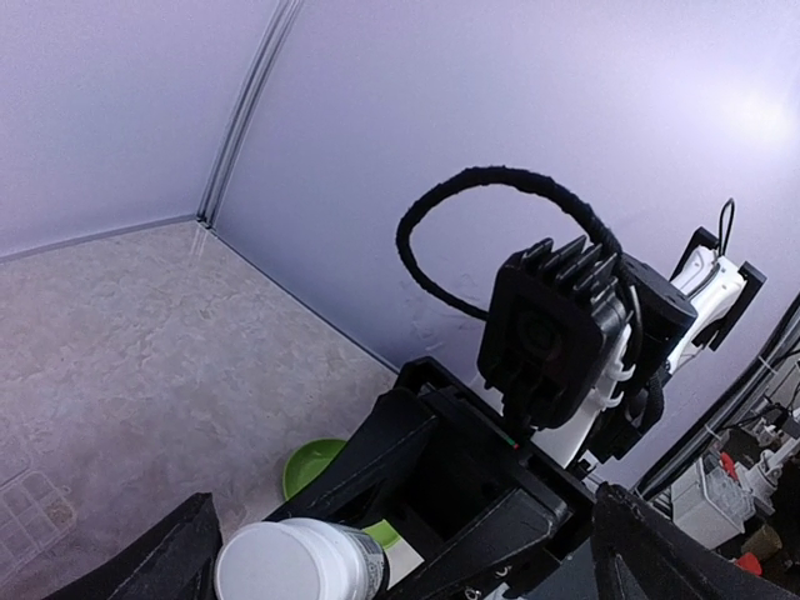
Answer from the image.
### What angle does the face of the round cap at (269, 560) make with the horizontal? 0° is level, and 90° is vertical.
51°

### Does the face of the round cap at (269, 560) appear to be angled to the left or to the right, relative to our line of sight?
To the left

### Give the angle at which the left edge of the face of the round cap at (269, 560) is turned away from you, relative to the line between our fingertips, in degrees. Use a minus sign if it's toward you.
9

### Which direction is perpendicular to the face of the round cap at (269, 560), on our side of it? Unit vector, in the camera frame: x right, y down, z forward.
[-0.18, -0.43, -0.88]

